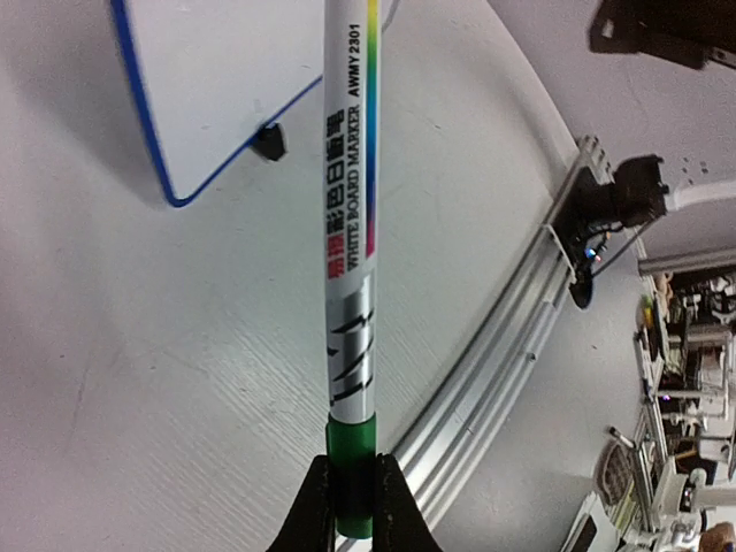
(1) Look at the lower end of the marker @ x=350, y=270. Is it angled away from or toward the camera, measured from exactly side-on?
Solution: away from the camera
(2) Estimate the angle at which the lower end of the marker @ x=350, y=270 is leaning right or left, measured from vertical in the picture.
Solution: 0°
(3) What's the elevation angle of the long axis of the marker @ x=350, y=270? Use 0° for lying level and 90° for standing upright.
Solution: 20°
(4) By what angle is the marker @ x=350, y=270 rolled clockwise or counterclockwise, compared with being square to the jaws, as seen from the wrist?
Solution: 0°
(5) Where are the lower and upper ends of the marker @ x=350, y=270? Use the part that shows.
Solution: x=353, y=540 and x=350, y=0
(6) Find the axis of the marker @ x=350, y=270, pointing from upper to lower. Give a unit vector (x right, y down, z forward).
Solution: x=0.00, y=0.97, z=0.24
